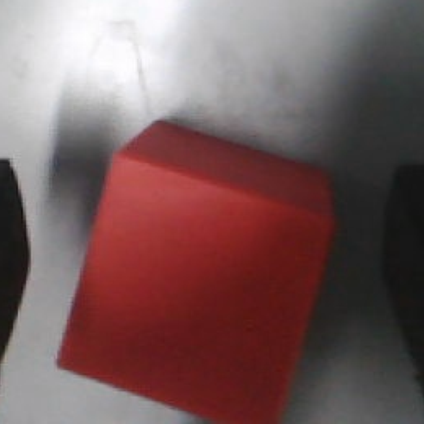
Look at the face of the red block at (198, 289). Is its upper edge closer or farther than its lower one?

Closer.

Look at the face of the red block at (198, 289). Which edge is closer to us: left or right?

Right.

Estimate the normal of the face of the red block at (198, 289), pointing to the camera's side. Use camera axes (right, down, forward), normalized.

[-0.14, 0.18, -0.97]

